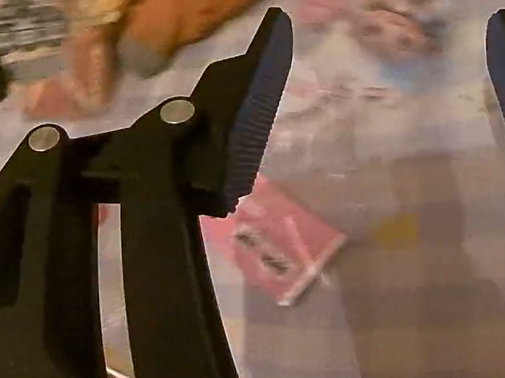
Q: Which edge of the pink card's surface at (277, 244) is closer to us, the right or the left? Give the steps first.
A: Normal (right, down, forward): [-0.48, -0.35, -0.80]
Result: Right
